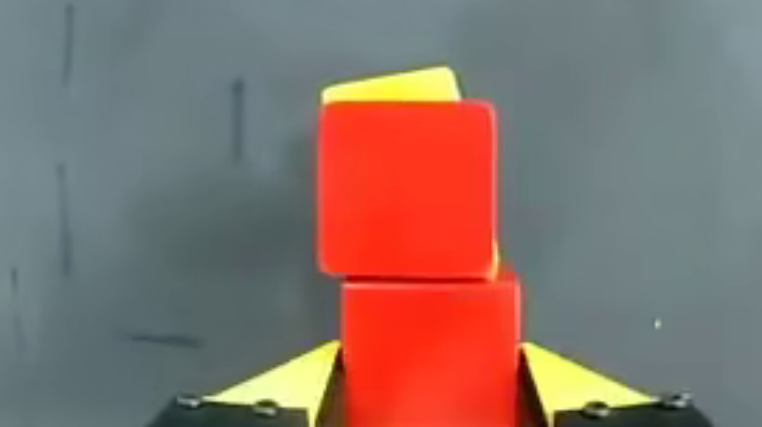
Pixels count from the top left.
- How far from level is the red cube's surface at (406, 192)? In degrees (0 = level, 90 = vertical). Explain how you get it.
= Normal (right, down, forward): x=-0.10, y=0.05, z=-0.99
Up: x=-0.08, y=0.02, z=-1.00
Result: 2 degrees.
